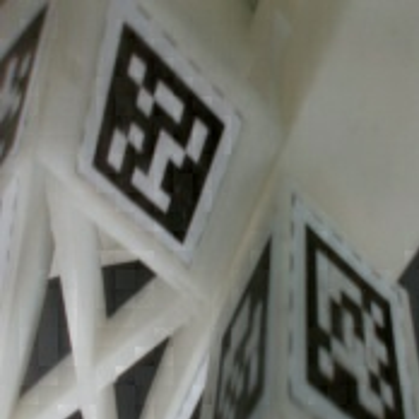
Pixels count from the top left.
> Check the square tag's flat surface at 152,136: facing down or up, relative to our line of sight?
down
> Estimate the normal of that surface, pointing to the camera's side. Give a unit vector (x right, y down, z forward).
x=-0.18, y=0.58, z=-0.80
